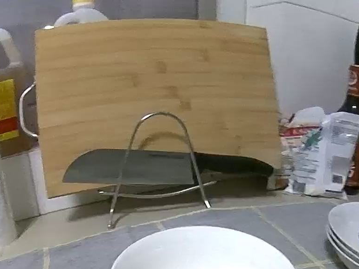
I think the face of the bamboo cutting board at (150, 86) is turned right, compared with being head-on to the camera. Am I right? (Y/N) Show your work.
Normal (right, down, forward): x=0.29, y=-0.16, z=-0.94
Result: Y
